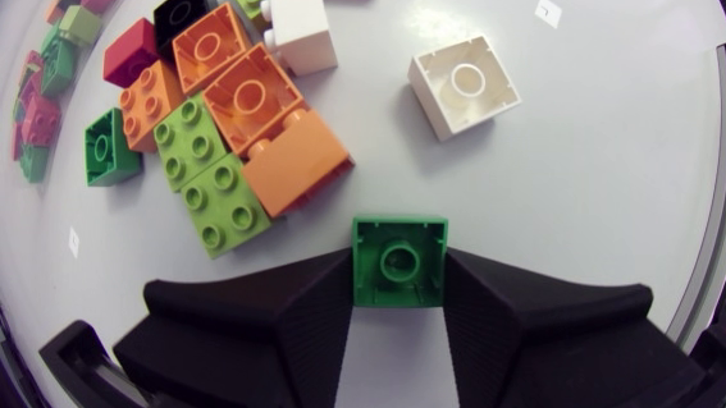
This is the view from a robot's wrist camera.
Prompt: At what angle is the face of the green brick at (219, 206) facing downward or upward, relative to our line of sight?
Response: 5° downward.

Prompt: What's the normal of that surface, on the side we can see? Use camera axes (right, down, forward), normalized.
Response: x=-0.03, y=0.07, z=-1.00

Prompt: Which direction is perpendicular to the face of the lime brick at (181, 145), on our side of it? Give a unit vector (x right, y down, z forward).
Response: x=-0.04, y=0.08, z=-1.00

